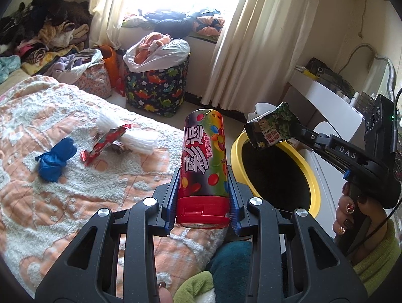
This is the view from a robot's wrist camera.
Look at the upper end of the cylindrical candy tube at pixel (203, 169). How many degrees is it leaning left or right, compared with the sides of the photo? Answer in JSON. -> {"direction": "right", "degrees": 1}
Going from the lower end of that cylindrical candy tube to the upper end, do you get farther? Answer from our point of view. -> yes
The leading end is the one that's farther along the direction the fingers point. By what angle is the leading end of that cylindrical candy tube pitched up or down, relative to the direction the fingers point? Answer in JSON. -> {"direction": "up", "degrees": 41}
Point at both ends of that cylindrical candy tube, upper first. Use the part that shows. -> (203, 108) and (202, 228)
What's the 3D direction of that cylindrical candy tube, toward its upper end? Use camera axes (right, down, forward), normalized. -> [0.02, -0.89, 0.46]
